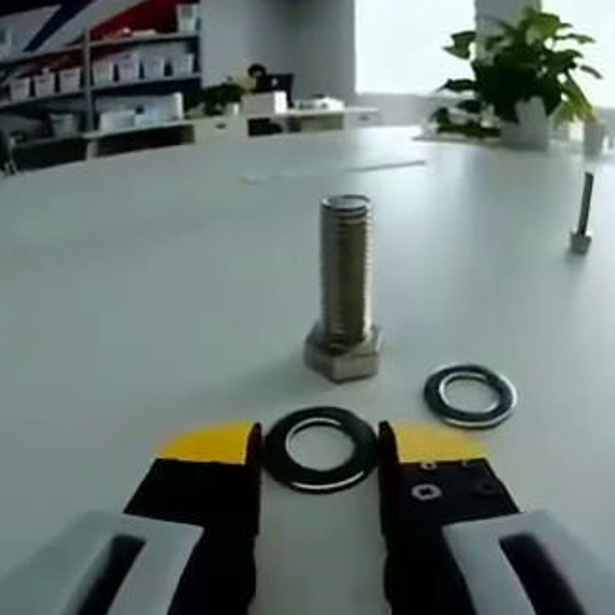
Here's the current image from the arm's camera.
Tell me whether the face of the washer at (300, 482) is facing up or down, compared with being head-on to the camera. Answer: Up.
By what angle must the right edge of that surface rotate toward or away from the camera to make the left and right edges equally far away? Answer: Turn it 1° away from the camera.
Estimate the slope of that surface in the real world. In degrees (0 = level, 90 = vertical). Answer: 4°.
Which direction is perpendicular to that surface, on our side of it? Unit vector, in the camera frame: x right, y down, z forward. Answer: x=0.00, y=-0.84, z=-0.55
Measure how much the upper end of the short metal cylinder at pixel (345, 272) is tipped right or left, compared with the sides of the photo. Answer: 1° left.
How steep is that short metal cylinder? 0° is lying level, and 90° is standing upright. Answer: 88°.
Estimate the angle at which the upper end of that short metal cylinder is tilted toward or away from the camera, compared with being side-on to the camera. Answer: 24° toward the camera.
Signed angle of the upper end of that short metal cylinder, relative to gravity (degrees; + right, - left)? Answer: -1
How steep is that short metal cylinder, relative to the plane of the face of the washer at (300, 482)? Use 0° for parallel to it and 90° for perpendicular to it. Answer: 84°.
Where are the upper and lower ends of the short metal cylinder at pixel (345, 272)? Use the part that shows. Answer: (343, 195) and (346, 348)
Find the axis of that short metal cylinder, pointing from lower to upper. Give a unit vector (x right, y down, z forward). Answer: x=-0.05, y=-0.88, z=-0.47
